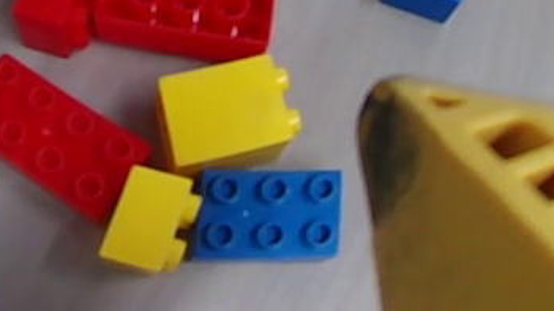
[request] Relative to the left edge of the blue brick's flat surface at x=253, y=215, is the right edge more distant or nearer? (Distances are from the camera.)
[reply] More distant.
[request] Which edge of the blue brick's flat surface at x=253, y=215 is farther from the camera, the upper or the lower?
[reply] The upper edge.
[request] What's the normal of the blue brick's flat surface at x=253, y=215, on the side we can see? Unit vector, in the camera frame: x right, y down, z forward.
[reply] (0.21, -0.25, -0.94)
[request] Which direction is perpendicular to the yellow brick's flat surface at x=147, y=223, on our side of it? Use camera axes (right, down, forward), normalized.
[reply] (0.19, -0.24, -0.95)
